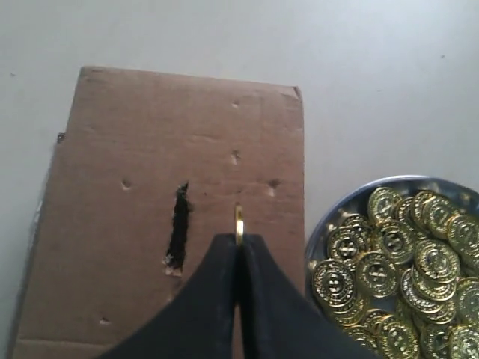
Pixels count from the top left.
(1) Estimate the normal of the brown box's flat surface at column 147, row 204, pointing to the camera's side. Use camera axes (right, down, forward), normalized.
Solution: x=0.06, y=-0.30, z=-0.95
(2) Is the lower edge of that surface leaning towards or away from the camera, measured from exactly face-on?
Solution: Towards the camera
